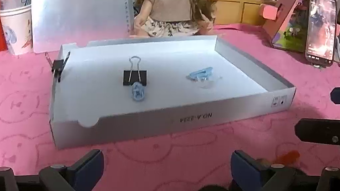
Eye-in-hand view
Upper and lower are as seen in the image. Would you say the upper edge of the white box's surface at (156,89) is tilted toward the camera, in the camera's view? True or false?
False.
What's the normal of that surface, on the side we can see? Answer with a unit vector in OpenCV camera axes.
(0.09, -0.85, -0.52)
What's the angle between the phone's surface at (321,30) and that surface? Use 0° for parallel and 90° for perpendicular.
64 degrees.
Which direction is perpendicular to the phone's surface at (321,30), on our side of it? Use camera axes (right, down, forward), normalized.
(-0.07, 0.08, -0.99)
